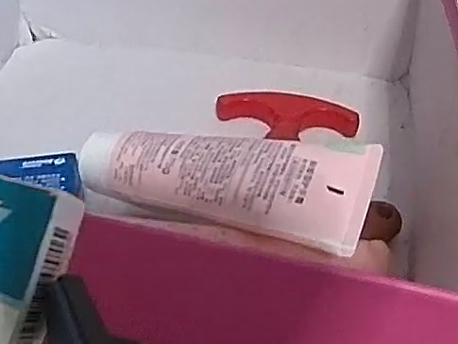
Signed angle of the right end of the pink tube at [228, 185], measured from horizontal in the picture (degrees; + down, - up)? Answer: 8
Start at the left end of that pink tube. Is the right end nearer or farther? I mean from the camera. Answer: nearer
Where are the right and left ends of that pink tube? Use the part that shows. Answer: [377, 204] and [76, 165]
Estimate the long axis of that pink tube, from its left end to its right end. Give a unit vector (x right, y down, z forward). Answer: [0.91, 0.11, -0.41]
